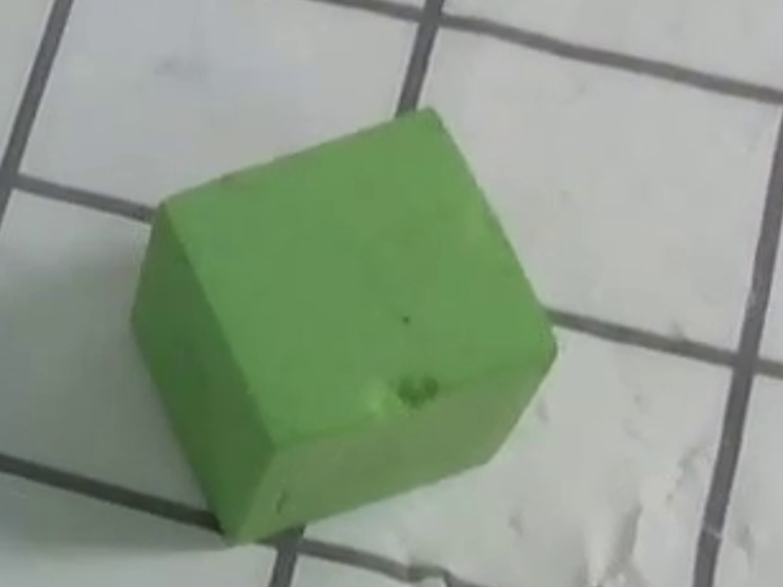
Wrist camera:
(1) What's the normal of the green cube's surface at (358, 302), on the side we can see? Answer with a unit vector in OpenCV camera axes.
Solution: x=0.19, y=-0.44, z=-0.88
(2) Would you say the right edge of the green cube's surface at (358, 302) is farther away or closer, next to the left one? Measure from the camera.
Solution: Farther away.
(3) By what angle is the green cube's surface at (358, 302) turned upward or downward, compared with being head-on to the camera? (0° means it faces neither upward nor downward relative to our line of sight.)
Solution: 26 degrees up.
